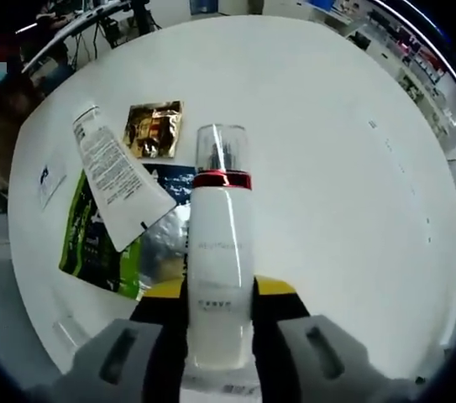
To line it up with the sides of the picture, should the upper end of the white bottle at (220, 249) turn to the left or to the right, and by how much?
0 degrees
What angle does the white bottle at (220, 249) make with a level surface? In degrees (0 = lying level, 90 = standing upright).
1 degree
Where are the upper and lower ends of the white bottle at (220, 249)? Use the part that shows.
(220, 125) and (220, 369)
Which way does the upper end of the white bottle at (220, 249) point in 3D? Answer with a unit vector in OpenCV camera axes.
x=-0.01, y=-0.97, z=0.25
